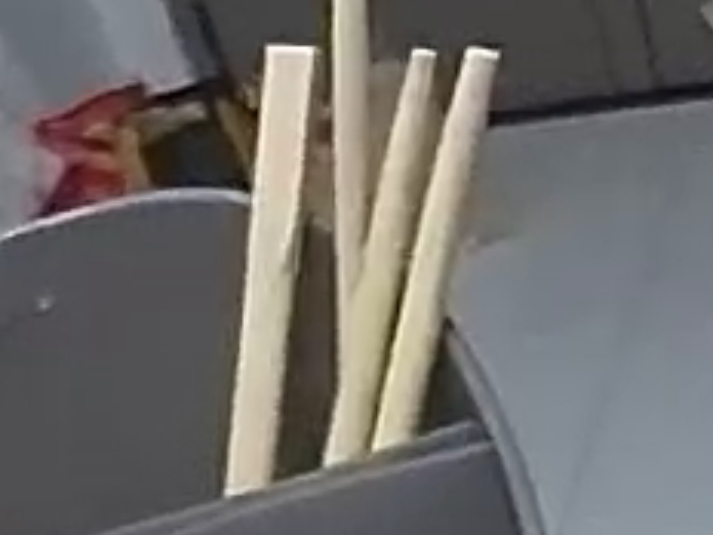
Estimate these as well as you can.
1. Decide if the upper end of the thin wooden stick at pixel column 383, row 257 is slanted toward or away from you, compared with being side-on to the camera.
toward me
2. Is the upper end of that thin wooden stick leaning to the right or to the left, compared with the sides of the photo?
to the right
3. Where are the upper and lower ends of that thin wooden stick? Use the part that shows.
column 430, row 52 and column 336, row 464
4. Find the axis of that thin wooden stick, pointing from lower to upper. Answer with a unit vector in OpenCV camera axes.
(0.21, -0.95, -0.25)
